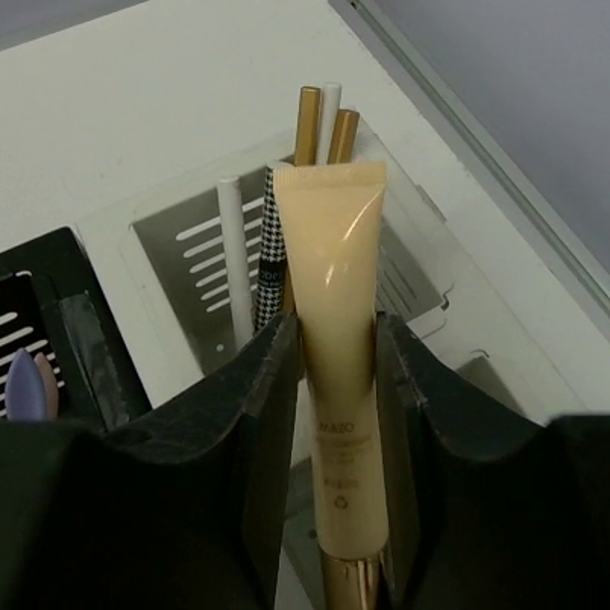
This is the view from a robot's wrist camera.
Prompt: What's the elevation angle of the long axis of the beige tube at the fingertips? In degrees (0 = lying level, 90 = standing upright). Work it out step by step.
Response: Ends: upper 326,166; lower 354,561
Axis, lower to upper (right, down, forward): [-0.08, -0.93, -0.36]
Up: [-0.03, -0.40, -0.91]
Result: 45 deg

